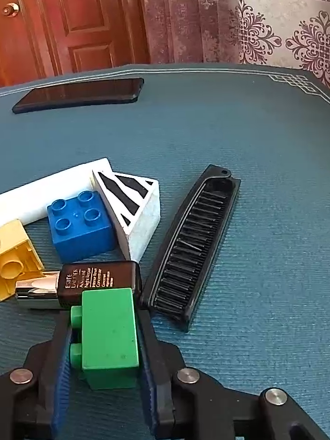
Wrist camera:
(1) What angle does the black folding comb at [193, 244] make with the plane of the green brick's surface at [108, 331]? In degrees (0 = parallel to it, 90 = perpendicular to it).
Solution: 7°.
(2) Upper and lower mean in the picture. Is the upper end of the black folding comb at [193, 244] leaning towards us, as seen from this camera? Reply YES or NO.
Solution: NO
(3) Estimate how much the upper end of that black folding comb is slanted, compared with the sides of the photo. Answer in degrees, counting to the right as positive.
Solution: 22
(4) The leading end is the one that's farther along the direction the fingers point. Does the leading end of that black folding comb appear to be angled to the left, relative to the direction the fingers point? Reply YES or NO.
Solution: NO
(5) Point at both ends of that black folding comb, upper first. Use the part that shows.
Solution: [221, 167] and [161, 320]
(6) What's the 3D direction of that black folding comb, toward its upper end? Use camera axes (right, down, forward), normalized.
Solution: [0.35, -0.69, 0.63]
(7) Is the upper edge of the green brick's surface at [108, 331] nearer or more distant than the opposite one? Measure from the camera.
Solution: More distant.
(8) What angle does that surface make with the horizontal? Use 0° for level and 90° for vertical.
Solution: 5°.
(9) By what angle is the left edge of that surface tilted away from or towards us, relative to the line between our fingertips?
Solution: Away by 5°.
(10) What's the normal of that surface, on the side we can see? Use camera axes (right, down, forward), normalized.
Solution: [0.07, -0.74, -0.67]
